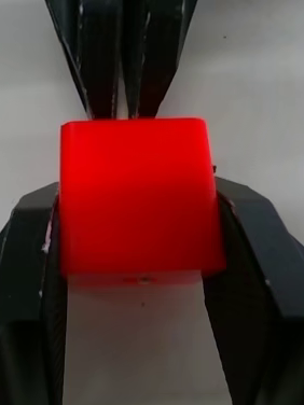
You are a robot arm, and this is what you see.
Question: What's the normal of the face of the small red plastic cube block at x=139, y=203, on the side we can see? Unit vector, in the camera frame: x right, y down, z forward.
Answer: x=0.10, y=-0.26, z=-0.96

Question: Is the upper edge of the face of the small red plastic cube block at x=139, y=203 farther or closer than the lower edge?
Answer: farther

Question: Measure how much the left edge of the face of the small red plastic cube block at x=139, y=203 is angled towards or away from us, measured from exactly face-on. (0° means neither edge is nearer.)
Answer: 5 degrees towards

